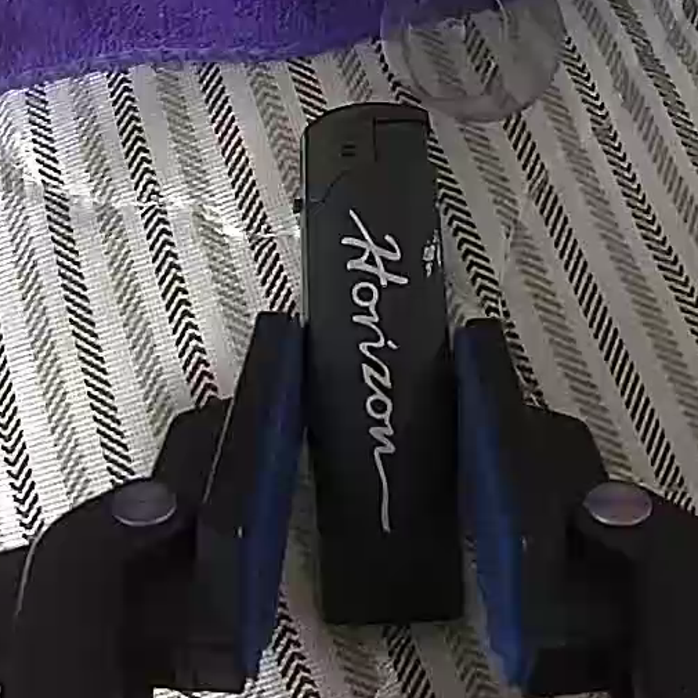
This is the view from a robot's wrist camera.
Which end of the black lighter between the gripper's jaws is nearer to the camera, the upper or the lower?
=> the lower end
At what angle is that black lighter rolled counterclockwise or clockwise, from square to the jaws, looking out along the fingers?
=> 3° counterclockwise
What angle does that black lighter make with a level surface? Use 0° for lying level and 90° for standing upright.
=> 6°
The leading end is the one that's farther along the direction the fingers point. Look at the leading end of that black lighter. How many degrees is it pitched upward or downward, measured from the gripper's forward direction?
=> 51° upward
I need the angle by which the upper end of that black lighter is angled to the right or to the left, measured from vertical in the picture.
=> 2° to the left
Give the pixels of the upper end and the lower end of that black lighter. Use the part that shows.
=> 364,104 and 386,626
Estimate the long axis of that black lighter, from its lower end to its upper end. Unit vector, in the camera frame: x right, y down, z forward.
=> [-0.03, -0.99, 0.15]
